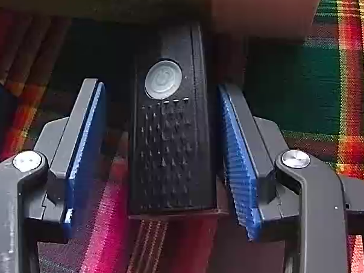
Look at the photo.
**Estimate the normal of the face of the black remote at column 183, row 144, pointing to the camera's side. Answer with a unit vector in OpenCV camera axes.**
x=-0.22, y=-0.27, z=-0.94

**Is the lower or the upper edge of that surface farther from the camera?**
upper

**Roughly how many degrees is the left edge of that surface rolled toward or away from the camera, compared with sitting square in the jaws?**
17 degrees away

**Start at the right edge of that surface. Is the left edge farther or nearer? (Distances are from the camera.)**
farther

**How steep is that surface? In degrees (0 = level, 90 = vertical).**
7 degrees

